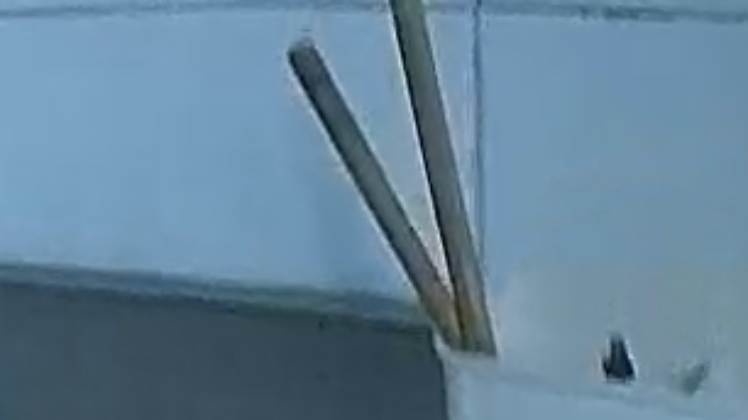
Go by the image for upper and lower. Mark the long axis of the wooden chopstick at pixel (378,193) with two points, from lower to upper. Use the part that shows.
(461,345) and (295,42)
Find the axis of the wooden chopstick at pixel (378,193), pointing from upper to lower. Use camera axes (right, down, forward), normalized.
x=0.47, y=0.85, z=0.25
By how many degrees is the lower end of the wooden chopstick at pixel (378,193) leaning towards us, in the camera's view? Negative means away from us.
-14
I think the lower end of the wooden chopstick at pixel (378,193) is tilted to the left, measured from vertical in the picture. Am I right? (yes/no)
no
